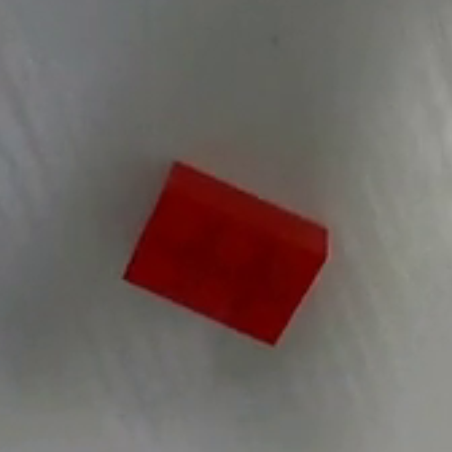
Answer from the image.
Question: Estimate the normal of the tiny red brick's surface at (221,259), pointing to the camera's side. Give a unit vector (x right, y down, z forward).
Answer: (0.02, 0.29, -0.96)

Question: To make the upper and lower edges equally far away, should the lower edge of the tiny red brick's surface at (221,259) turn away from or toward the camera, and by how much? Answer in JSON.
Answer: {"turn": "toward", "degrees": 19}

